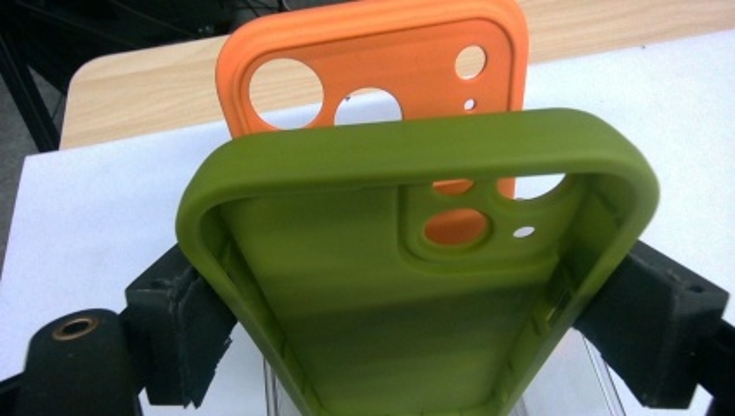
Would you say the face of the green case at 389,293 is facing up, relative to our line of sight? no
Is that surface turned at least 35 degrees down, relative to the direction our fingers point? no
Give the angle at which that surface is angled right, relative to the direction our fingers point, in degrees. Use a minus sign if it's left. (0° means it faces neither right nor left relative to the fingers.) 4
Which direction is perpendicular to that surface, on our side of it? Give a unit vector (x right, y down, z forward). x=0.07, y=0.64, z=-0.76
